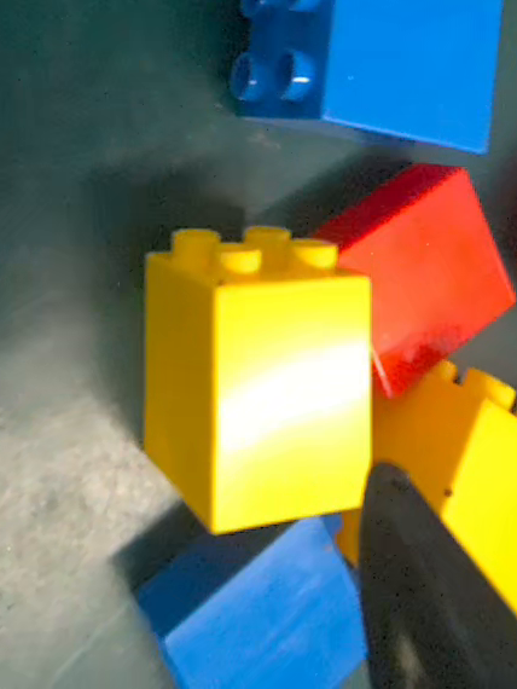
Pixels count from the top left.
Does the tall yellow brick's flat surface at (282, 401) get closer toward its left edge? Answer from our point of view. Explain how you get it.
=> Normal (right, down, forward): (0.47, 0.27, -0.84)
Result: yes
